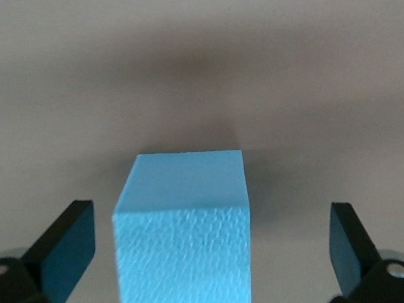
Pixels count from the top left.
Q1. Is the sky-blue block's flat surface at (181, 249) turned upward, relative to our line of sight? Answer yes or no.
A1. no

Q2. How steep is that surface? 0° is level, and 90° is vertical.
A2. 2 deg

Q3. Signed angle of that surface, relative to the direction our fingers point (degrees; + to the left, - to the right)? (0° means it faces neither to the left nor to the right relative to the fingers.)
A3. -4

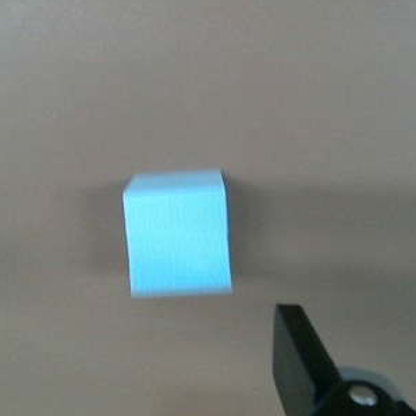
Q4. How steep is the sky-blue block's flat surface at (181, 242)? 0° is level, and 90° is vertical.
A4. 1 deg

